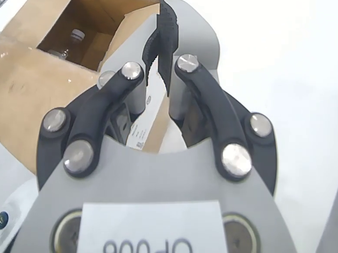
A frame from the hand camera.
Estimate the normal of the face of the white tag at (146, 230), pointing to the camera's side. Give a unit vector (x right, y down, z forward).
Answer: x=0.04, y=-0.37, z=-0.93
